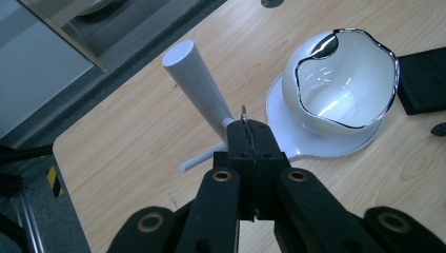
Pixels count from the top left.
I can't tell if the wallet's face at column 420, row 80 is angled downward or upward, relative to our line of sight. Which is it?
Up.
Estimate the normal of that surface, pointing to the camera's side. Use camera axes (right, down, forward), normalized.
[-0.23, -0.39, -0.89]
